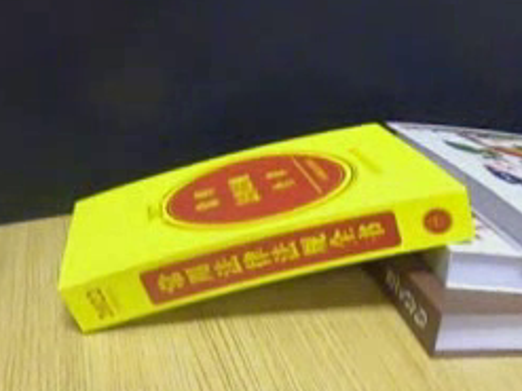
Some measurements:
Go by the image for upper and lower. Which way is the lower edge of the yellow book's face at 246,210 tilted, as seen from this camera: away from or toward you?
Toward me.

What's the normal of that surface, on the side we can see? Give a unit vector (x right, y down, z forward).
[-0.30, -0.87, -0.39]

